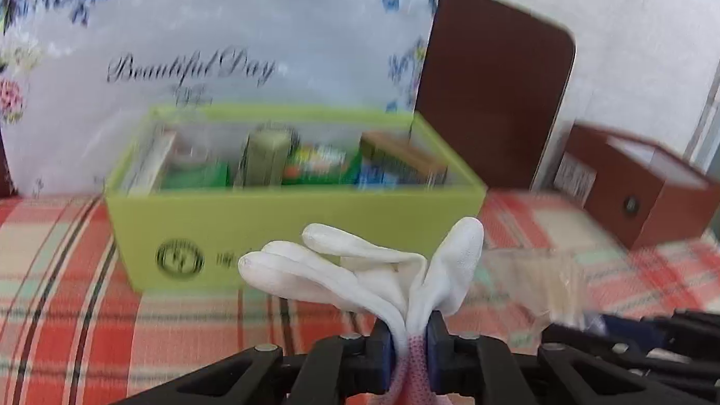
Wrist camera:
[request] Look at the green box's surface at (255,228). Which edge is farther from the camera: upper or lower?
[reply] The lower edge
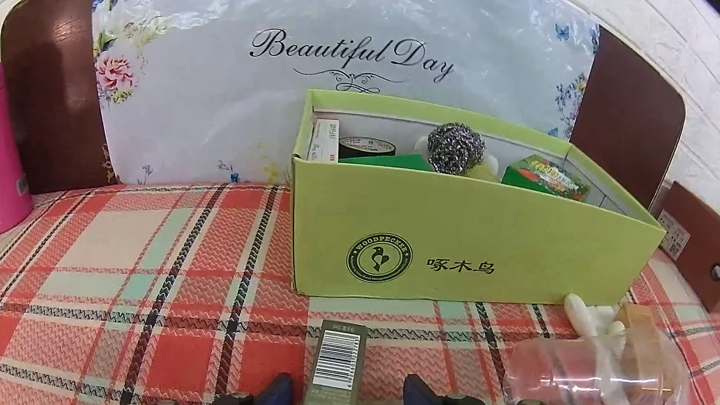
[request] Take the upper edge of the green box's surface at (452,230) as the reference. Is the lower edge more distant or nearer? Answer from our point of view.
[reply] More distant
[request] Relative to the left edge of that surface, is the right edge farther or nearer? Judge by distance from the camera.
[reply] Farther
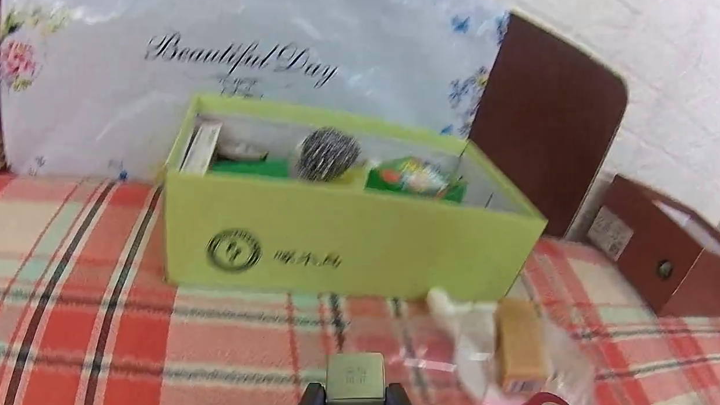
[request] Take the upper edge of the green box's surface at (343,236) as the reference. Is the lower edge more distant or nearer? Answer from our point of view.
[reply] More distant
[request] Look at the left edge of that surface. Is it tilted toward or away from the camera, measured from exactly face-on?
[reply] Toward the camera
